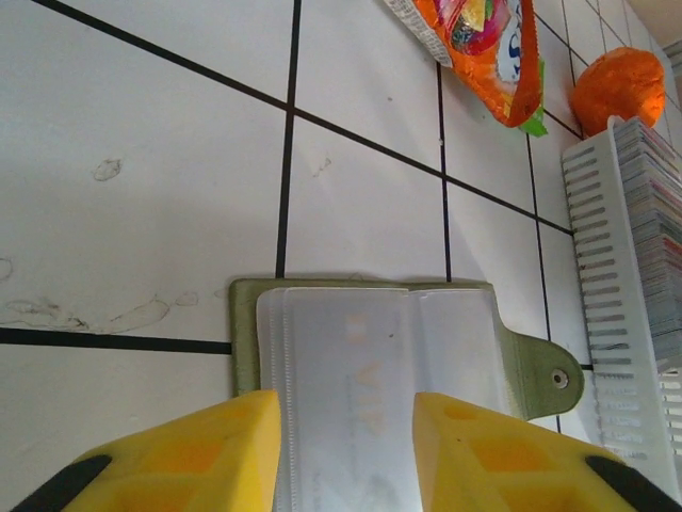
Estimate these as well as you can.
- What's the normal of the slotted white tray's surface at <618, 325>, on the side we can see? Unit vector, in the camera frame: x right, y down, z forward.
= x=-0.93, y=-0.08, z=-0.36
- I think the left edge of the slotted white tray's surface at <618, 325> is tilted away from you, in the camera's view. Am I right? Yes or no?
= yes
